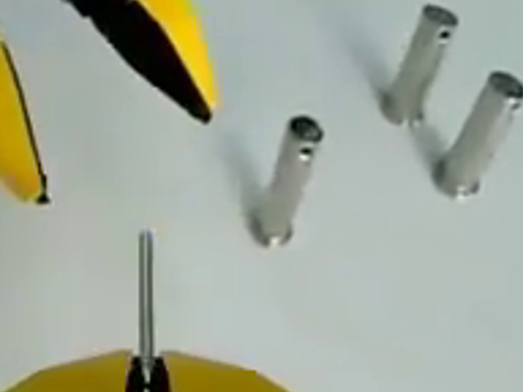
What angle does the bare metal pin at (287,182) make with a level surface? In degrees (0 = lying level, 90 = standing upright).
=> 88 deg.
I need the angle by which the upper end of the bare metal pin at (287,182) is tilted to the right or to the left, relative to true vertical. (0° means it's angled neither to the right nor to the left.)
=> Right by 1 deg.
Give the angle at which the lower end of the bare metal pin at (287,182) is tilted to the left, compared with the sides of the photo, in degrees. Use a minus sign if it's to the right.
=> 19
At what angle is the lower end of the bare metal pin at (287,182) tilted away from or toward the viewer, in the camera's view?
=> Away by 50 deg.
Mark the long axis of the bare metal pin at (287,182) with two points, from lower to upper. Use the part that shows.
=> (264,245) and (309,118)
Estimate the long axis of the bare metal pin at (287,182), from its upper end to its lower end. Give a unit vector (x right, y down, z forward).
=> (-0.19, 0.60, 0.78)
